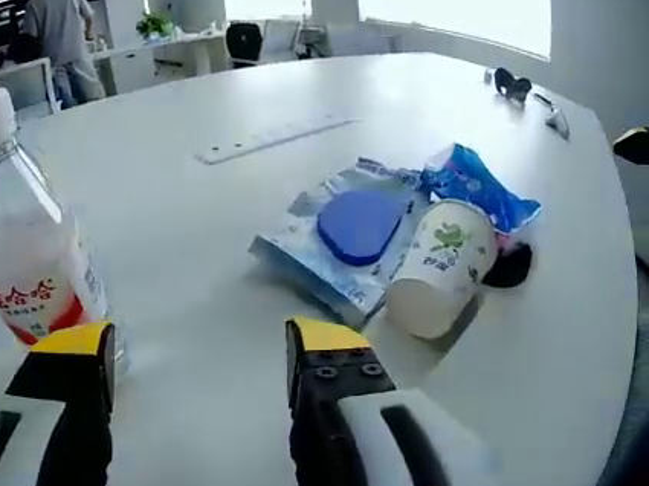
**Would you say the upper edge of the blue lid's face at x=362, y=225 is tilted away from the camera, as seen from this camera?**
Yes.

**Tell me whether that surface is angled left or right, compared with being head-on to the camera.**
Right.

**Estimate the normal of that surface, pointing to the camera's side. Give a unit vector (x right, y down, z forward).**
(0.14, -0.75, -0.65)

